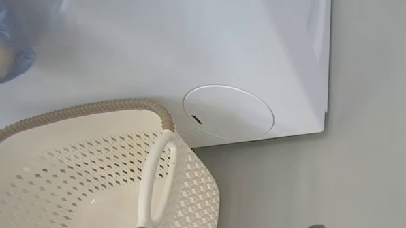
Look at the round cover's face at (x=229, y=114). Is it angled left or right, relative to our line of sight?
Left.
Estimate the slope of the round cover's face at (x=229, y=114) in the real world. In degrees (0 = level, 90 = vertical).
90 degrees.
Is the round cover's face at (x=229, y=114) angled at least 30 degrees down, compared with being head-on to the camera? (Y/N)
Y
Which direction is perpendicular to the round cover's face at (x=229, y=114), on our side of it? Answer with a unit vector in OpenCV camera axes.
(-0.20, 0.79, -0.58)
